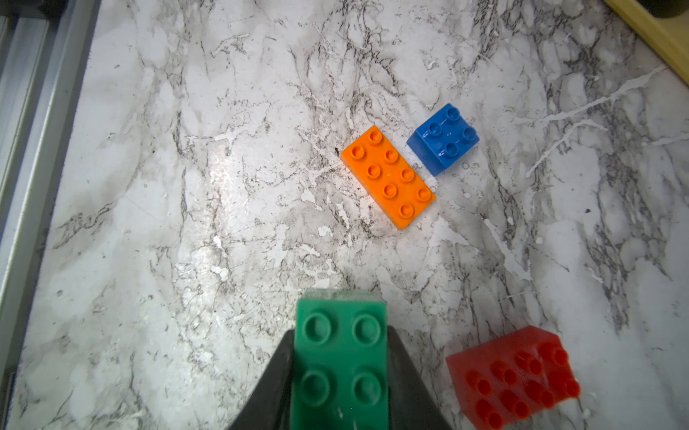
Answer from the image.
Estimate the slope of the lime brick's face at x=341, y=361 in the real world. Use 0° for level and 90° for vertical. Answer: 5 degrees.
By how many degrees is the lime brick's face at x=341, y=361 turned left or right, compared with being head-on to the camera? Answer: Left by 2 degrees.
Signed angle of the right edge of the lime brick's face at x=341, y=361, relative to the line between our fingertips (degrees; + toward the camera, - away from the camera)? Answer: 2
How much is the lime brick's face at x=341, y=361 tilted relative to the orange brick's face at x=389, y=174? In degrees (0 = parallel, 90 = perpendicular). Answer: 6 degrees.
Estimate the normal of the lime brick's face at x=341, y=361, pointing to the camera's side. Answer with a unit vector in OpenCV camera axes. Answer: (-0.01, -0.15, -0.99)
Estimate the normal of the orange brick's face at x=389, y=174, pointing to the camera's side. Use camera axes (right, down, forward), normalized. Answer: (0.08, -0.13, -0.99)
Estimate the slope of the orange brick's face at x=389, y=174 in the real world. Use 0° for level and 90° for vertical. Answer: 0 degrees.
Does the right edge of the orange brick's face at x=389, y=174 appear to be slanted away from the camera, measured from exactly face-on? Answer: Yep.
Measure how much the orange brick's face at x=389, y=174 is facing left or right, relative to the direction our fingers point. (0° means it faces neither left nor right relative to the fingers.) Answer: Right by 4 degrees.
